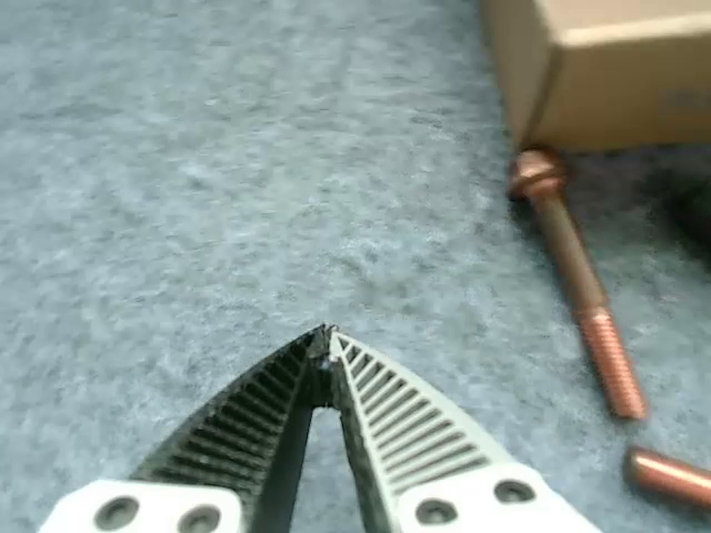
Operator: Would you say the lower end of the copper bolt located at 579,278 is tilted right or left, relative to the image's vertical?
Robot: Right.
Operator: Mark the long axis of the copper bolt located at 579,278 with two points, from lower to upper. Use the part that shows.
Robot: 634,419 and 529,149
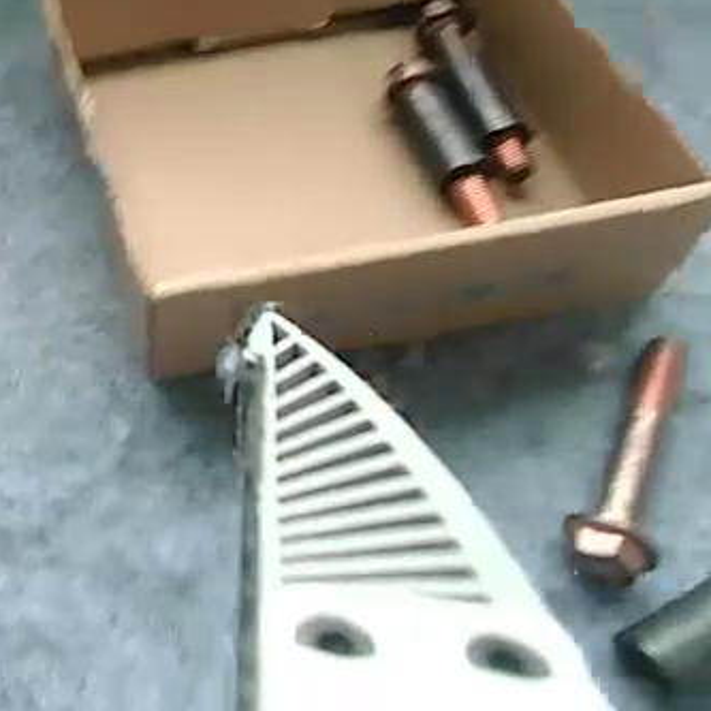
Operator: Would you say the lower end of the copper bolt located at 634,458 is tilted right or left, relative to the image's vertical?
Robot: Left.
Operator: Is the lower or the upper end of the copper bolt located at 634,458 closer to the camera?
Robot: The lower end.
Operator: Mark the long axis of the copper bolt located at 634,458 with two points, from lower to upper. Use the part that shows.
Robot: 600,581 and 668,338
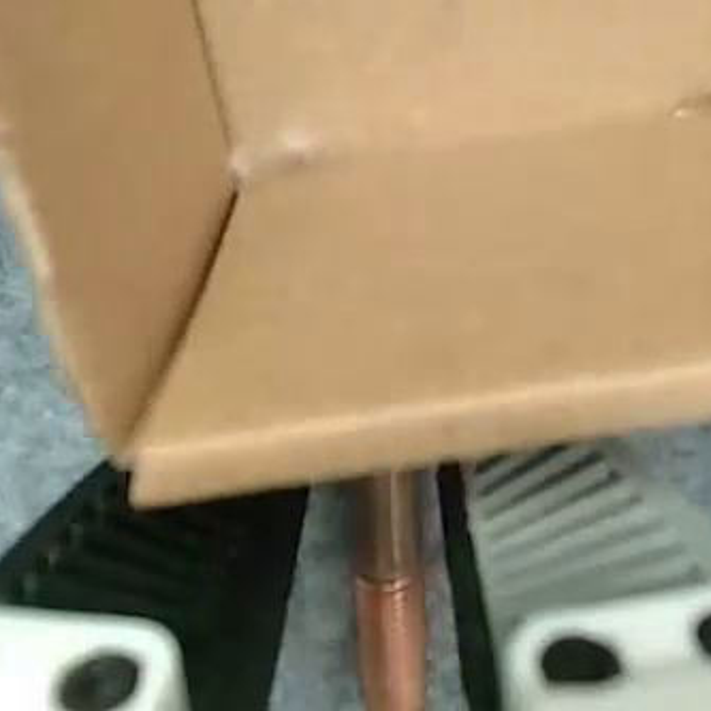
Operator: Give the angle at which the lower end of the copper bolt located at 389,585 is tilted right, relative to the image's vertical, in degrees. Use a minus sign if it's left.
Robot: 1
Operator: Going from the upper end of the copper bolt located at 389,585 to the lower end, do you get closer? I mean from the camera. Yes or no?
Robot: No.
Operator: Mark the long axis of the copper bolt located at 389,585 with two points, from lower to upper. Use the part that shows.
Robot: 391,710 and 388,470
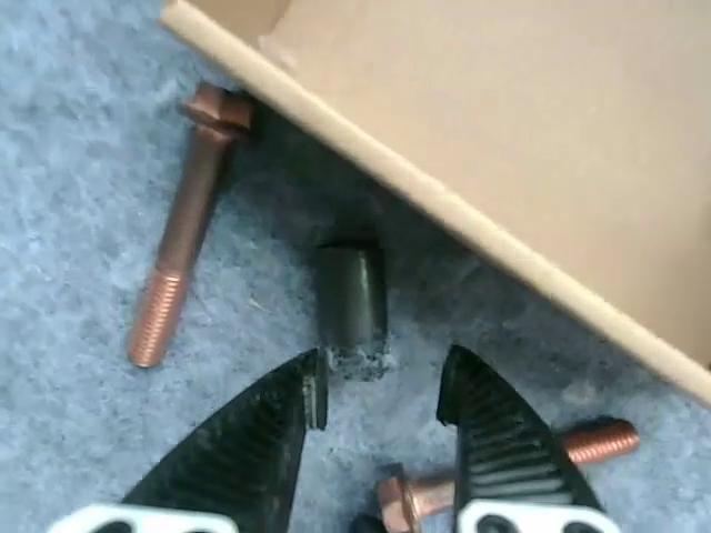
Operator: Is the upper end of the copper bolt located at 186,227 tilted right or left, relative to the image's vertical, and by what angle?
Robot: Right by 16 deg.
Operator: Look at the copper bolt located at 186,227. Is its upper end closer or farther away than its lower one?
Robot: Closer.
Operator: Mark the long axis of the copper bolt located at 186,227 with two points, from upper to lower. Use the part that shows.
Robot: 226,89 and 144,367
